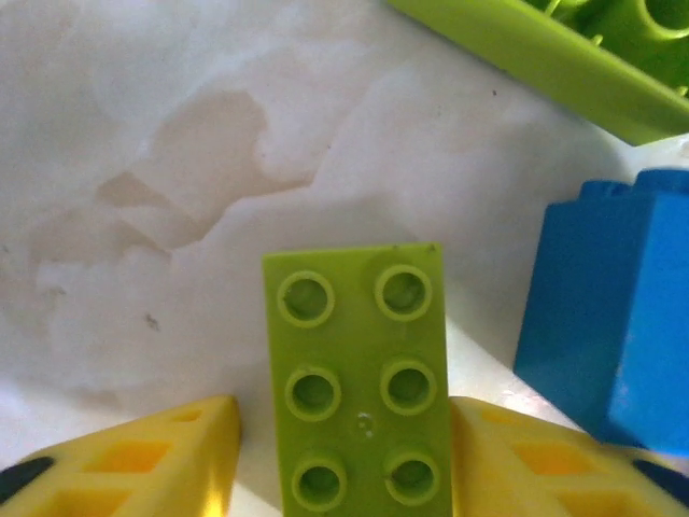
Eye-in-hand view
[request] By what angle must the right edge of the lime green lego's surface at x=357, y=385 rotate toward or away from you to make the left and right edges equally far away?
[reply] 0 deg
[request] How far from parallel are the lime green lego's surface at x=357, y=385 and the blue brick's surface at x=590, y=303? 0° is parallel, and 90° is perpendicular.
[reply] 85 deg
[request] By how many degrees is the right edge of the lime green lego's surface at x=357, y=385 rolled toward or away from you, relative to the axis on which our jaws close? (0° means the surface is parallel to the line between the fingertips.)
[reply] Toward by 2 deg
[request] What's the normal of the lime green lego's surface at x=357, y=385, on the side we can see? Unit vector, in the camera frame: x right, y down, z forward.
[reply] (-0.02, 0.03, -1.00)
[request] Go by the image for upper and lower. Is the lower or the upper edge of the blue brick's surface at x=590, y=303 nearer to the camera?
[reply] Lower
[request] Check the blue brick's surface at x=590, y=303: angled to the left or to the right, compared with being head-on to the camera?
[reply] Left
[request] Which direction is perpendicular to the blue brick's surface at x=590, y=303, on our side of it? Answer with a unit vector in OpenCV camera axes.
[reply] (-0.98, -0.19, -0.08)
